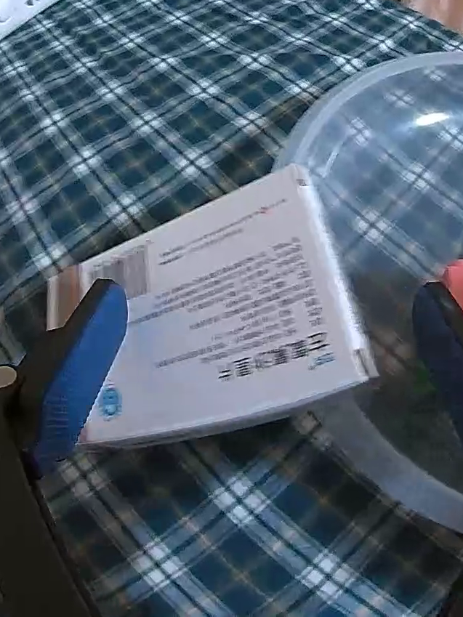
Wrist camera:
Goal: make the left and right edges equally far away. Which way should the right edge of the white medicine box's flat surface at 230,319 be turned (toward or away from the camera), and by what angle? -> turn it away from the camera by 27°
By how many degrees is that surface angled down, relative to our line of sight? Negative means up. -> -17
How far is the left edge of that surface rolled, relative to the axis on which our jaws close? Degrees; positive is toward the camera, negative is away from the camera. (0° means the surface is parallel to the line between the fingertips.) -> -23
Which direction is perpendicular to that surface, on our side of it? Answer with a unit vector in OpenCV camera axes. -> [-0.44, -0.28, -0.86]
